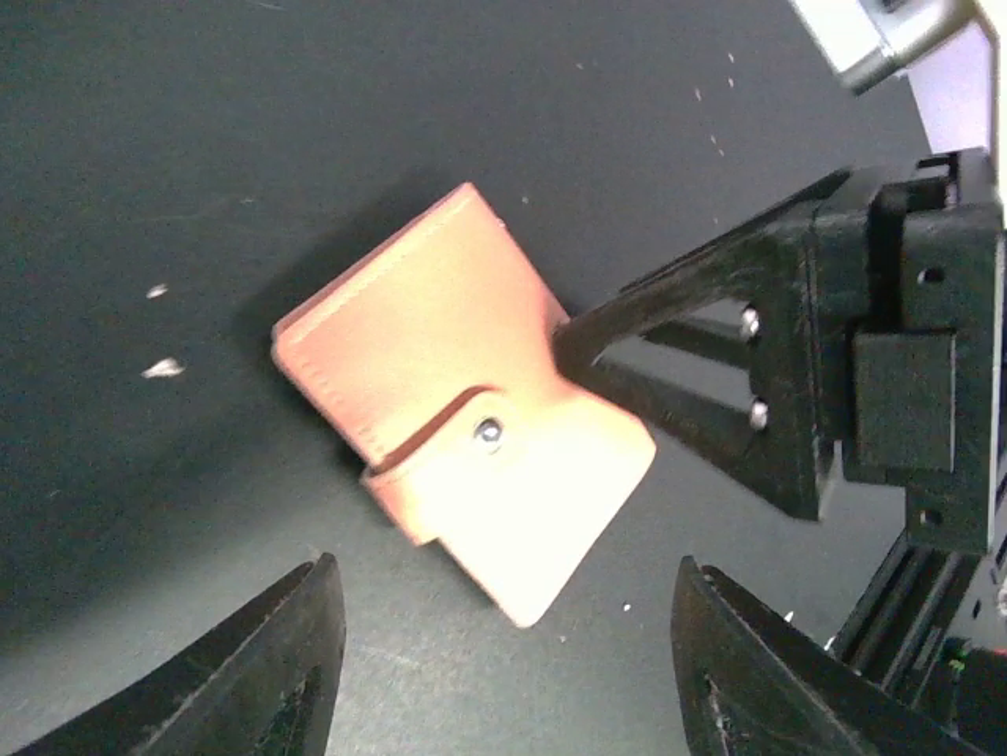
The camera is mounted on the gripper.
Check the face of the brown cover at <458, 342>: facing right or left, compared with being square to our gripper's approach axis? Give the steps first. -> Normal (right, down, forward): x=0.54, y=-0.09, z=-0.83
Fingers: x=0.02, y=-0.42, z=0.91
Result: right
